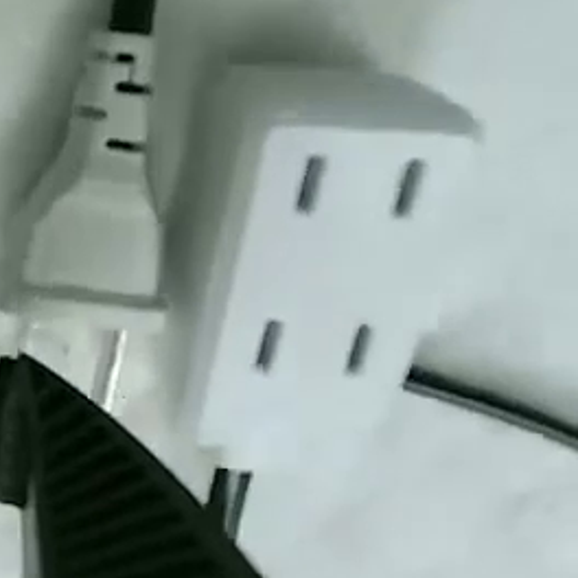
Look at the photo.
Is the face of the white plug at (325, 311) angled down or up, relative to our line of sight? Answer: Down
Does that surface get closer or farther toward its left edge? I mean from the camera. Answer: Closer
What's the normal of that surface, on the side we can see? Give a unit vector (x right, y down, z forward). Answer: [0.45, 0.41, -0.79]
